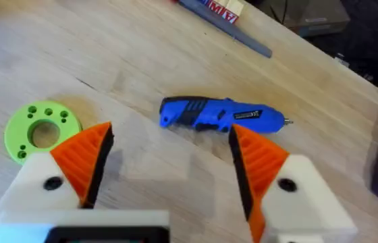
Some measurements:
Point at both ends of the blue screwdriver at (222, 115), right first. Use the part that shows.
(292, 120) and (159, 110)

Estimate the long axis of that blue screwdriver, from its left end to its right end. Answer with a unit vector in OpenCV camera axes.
(0.96, 0.06, 0.27)

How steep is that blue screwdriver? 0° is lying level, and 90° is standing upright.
5 deg.

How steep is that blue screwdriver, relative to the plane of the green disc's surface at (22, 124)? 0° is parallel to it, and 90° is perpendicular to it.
5 deg.

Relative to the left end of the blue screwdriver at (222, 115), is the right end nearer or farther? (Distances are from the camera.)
Farther.

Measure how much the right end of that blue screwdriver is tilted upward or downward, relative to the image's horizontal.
4 deg down.

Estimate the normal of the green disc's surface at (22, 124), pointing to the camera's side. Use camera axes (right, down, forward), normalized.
(0.35, -0.24, -0.90)

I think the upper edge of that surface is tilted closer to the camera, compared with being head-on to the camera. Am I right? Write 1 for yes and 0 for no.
0

